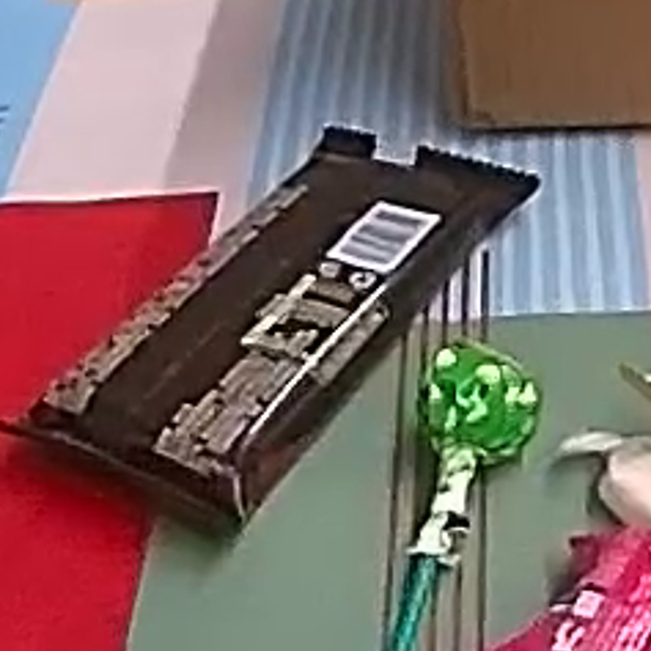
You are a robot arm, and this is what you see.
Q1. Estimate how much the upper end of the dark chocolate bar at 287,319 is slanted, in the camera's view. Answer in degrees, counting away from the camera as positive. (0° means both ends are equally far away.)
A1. 35

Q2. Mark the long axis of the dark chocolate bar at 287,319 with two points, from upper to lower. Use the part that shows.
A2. 484,121 and 90,518

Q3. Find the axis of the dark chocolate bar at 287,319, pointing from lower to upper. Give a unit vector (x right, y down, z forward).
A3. [0.57, -0.59, 0.57]

